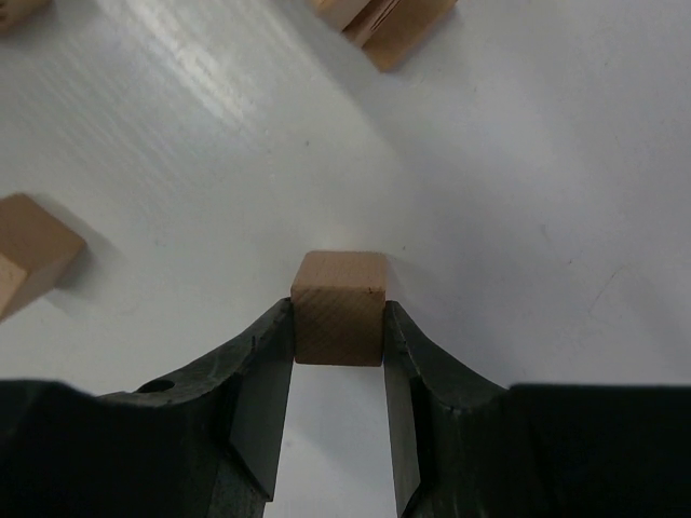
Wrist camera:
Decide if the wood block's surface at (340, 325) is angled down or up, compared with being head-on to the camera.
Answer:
down
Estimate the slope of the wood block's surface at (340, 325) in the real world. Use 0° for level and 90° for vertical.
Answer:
3 degrees
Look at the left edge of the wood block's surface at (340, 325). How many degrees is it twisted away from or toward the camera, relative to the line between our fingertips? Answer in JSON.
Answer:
{"direction": "away", "degrees": 2}
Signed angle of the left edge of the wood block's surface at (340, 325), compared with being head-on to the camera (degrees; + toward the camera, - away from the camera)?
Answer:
-5
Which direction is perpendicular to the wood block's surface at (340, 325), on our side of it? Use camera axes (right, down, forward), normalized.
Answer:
[-0.06, 0.43, -0.90]
